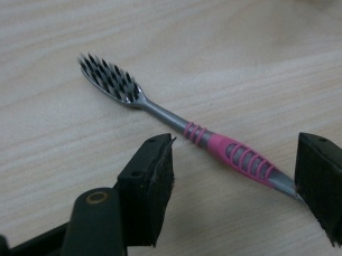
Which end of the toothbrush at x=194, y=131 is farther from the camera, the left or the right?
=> Left.
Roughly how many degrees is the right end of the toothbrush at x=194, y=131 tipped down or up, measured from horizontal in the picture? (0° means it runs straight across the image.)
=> 30 degrees down.
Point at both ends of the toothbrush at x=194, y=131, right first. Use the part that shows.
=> x=303, y=195 and x=76, y=62
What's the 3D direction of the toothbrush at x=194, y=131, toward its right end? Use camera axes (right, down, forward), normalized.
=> (0.83, 0.50, -0.25)
